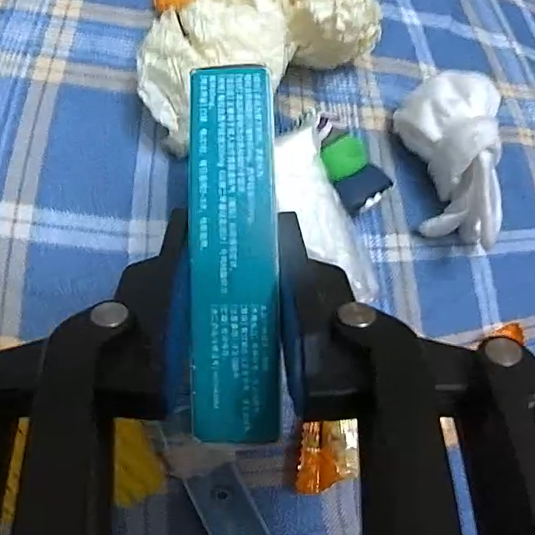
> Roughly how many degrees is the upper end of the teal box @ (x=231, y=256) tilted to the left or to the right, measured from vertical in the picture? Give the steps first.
Ends: upper (x=231, y=65); lower (x=232, y=443)
Result: 0°
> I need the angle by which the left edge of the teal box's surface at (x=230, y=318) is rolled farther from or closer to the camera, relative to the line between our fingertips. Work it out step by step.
Normal (right, down, forward): x=0.08, y=-0.15, z=-0.99
Line between the fingertips: x=1.00, y=-0.01, z=0.07
Result: closer by 1°
